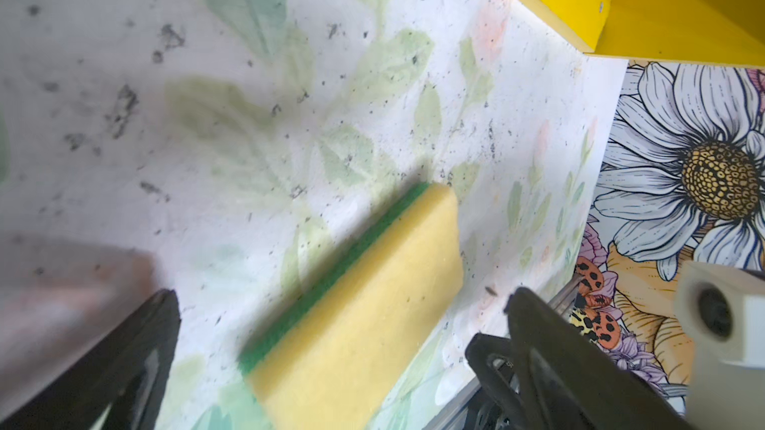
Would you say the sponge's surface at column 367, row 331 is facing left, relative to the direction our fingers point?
No.
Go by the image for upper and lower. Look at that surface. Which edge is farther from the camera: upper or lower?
Lower.
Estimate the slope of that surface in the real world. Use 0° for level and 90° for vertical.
1 deg.
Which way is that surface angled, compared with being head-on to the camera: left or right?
Right.
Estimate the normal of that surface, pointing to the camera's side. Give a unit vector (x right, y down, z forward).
[0.73, 0.36, -0.58]
